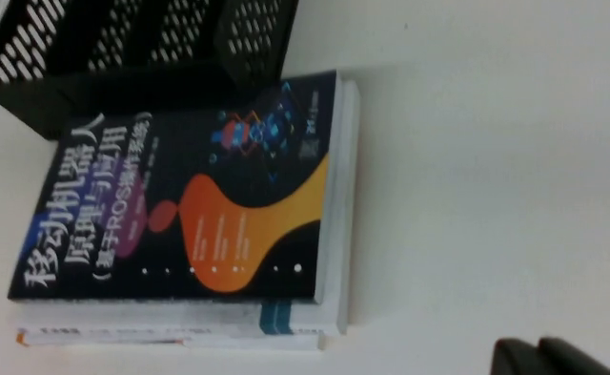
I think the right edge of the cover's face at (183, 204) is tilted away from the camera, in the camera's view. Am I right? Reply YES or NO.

NO

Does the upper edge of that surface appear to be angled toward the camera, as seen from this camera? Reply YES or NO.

NO

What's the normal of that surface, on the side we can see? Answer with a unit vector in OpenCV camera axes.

x=-0.33, y=-0.48, z=-0.81

